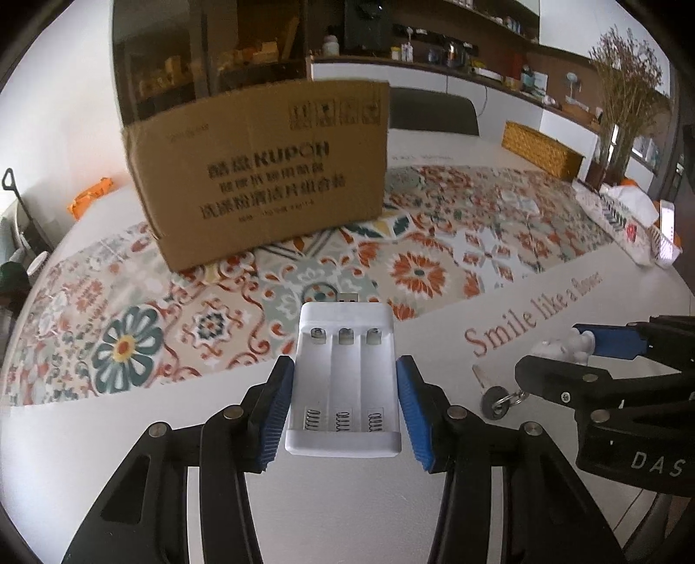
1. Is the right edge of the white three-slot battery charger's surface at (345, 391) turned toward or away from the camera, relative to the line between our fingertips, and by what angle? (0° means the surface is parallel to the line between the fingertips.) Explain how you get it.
Normal (right, down, forward): [0.07, -0.72, -0.69]
Line between the fingertips: [1.00, 0.01, 0.02]
Result: 3° away
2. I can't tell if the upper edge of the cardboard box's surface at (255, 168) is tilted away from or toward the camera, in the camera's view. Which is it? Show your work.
Normal (right, down, forward): [0.40, 0.65, -0.65]
Result: toward
